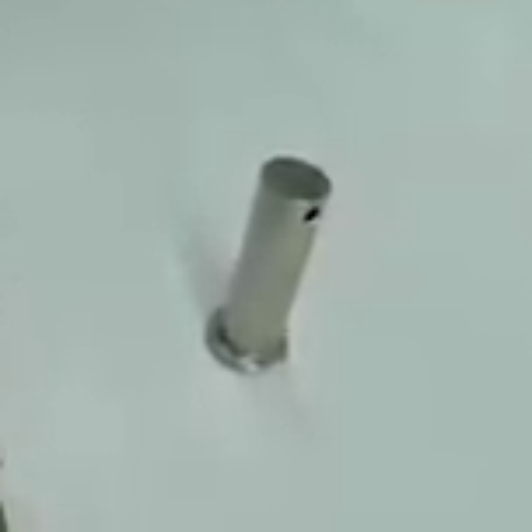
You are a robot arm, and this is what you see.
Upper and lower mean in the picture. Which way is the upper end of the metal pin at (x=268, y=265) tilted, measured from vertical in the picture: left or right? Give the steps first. Ends: upper (x=297, y=159); lower (x=236, y=370)
Result: Right
